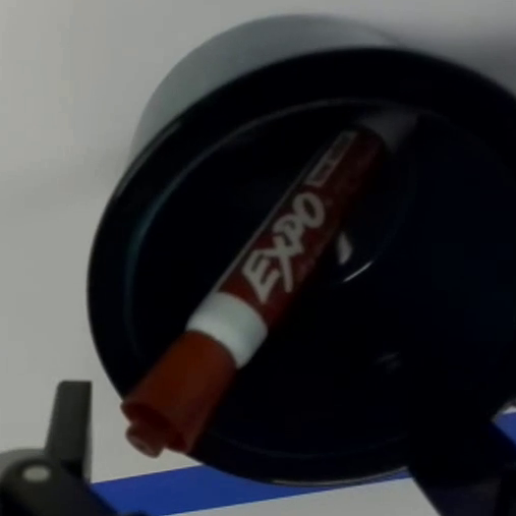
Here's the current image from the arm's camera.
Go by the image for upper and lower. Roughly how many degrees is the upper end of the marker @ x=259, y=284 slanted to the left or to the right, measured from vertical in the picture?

right by 35 degrees

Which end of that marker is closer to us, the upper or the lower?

lower

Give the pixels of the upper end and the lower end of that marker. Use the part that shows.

x=390, y=100 and x=141, y=451

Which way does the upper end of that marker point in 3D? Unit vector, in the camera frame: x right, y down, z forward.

[0.46, -0.65, 0.60]

